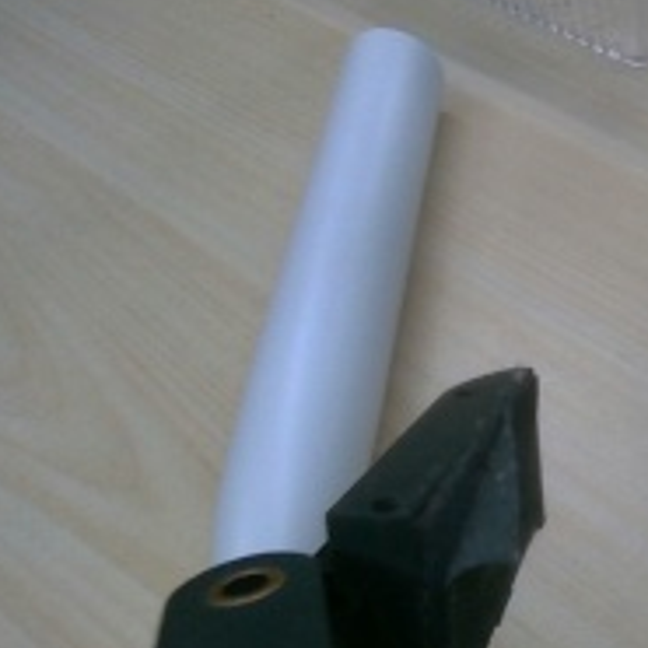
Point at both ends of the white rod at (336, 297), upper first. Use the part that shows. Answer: (404, 33) and (270, 567)
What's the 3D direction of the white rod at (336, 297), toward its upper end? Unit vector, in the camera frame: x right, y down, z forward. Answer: x=0.21, y=-0.86, z=0.46
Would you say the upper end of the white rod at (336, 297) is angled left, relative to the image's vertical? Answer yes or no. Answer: no
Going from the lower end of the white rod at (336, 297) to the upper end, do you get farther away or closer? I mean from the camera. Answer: farther away
